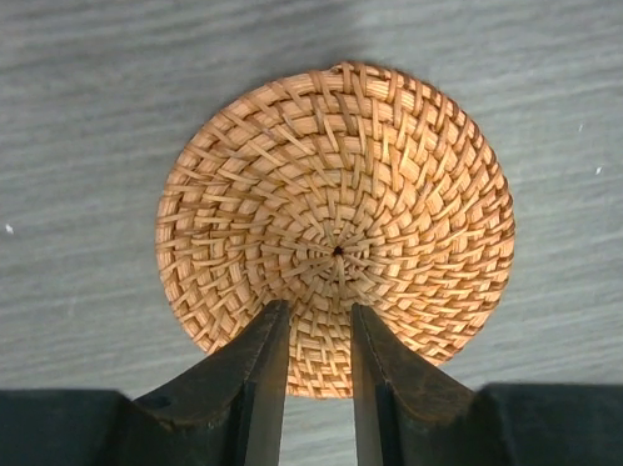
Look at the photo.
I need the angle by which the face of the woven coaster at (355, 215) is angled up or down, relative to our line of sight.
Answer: 17° down
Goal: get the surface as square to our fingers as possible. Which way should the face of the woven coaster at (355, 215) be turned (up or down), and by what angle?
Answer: turn it 29° down
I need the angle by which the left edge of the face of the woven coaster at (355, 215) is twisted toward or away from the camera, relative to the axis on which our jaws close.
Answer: 3° toward the camera
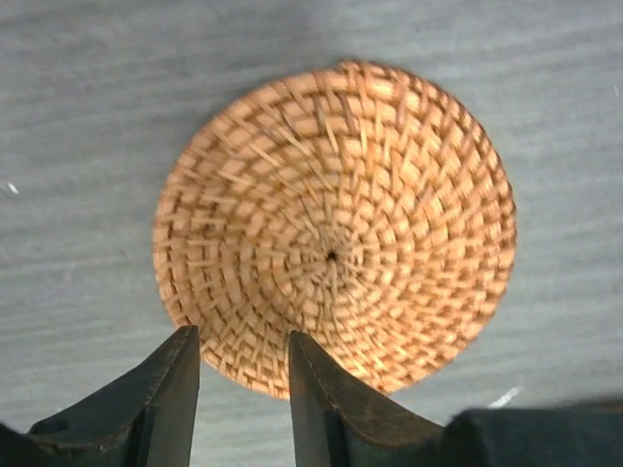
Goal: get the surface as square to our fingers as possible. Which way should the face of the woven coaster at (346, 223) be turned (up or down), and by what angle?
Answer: turn it 26° down
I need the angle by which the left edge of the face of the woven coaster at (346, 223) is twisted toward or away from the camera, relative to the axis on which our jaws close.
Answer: 2° away from the camera
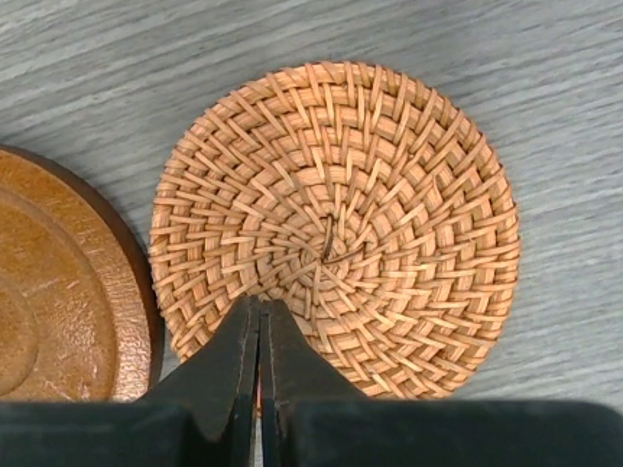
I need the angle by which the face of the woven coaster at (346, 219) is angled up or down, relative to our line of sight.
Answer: 8° down
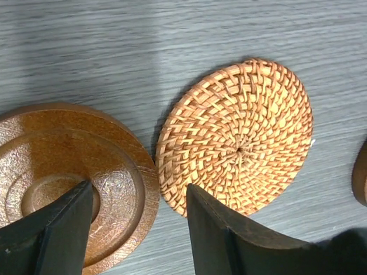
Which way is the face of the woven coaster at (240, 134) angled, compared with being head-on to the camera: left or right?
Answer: right
